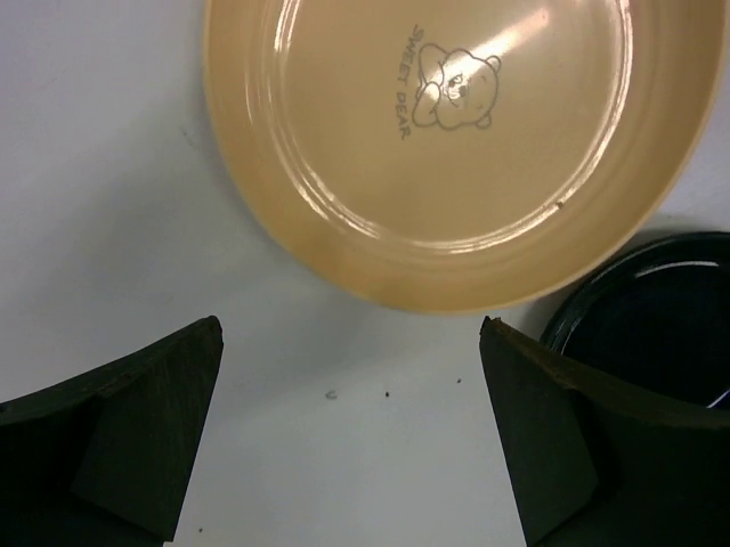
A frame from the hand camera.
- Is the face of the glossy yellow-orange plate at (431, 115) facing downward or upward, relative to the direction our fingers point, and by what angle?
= 30 degrees upward
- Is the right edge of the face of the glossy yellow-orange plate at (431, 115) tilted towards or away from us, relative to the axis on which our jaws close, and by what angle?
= 1 degree away from us
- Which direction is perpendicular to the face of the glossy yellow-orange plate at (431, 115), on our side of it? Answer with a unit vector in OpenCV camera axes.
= [0.01, 0.34, -0.94]
